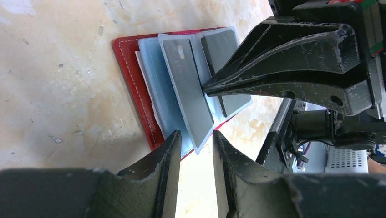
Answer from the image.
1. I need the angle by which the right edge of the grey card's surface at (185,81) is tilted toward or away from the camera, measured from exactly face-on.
away by 58°
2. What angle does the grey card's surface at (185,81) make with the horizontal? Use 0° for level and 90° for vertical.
11°
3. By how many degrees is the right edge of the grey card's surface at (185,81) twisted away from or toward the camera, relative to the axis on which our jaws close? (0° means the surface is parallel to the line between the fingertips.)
away by 59°
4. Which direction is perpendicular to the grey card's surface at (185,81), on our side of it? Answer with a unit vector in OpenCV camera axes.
(0.85, -0.12, -0.51)
